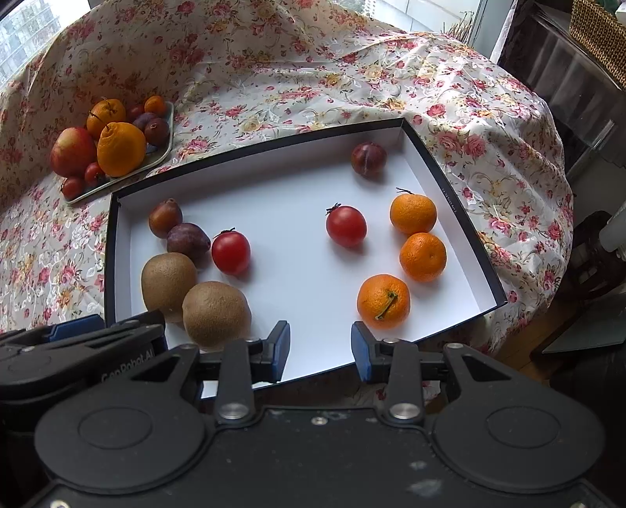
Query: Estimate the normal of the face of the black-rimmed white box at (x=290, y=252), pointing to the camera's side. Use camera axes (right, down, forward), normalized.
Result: x=-0.02, y=-0.40, z=-0.92
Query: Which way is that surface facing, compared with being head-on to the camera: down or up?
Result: Up
